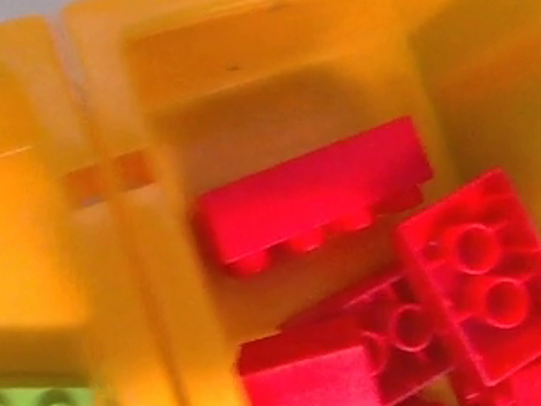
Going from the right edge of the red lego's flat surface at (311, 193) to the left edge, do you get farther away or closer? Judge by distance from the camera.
Closer
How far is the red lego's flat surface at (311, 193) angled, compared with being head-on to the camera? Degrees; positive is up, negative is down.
6
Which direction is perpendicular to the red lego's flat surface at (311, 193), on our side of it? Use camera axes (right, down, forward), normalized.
x=0.23, y=-0.09, z=-0.97
